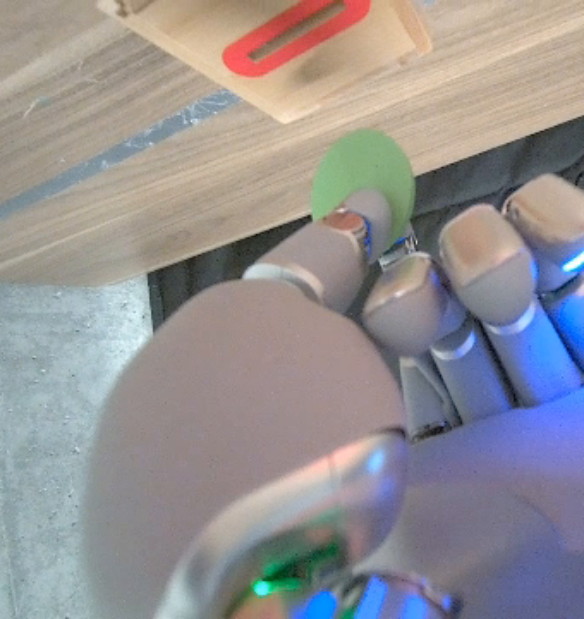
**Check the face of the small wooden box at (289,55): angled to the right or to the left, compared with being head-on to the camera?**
Right.

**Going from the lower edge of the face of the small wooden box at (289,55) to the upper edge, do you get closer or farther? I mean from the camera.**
Closer.

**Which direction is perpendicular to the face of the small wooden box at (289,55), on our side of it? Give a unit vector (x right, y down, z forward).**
x=0.22, y=0.97, z=-0.14

